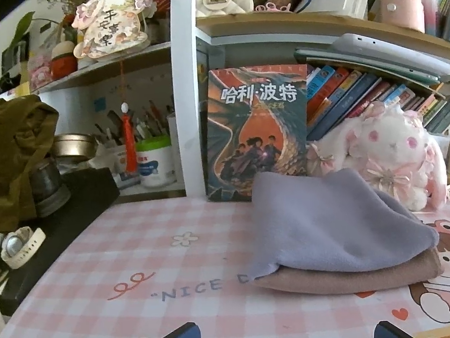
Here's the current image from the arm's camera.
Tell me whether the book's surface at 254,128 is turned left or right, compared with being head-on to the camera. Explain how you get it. Normal (right, down, forward): (-0.38, 0.03, -0.92)
Result: left
